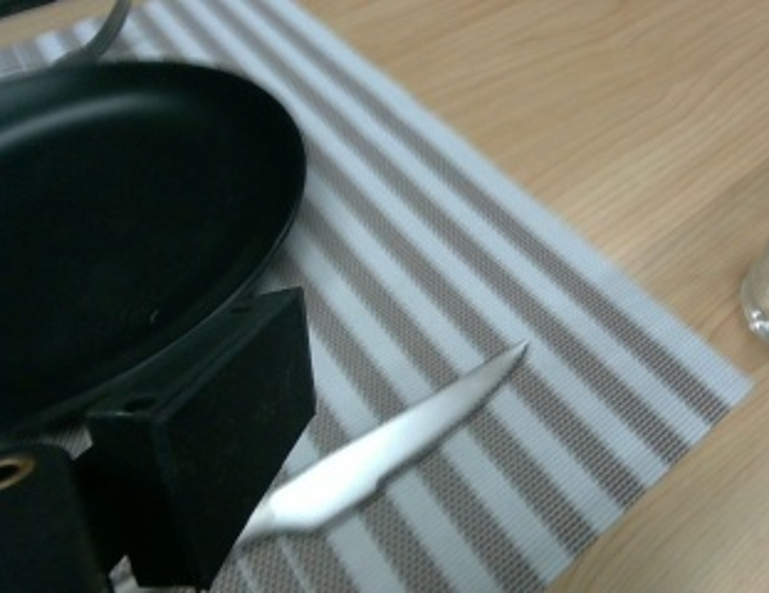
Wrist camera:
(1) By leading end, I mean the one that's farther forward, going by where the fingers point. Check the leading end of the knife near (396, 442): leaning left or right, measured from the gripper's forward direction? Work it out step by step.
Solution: Ends: right (530, 352); left (237, 550)
Axis, left to right (right, down, forward): [0.85, -0.49, 0.18]
Fingers: [0.21, -0.30, 0.93]
Result: Right
